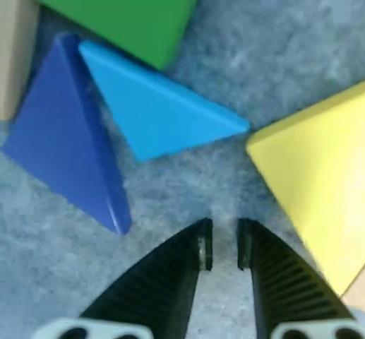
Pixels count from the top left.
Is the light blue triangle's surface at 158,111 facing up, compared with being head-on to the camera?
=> No.
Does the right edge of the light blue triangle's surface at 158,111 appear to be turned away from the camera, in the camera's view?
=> No.
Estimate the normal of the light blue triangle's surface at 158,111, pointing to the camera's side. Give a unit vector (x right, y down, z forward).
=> x=-0.28, y=0.57, z=-0.77
